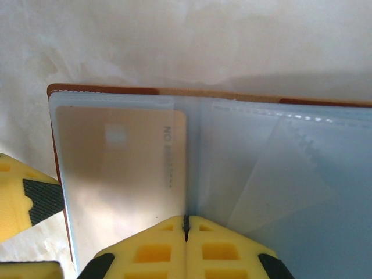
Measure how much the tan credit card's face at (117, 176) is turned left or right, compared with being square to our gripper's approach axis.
left by 17°
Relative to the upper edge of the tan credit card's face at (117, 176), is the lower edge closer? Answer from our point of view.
no
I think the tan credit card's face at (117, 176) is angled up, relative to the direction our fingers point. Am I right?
yes
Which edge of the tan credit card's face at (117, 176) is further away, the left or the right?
left
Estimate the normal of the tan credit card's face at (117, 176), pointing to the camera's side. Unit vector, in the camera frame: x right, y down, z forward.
x=-0.29, y=0.24, z=-0.93
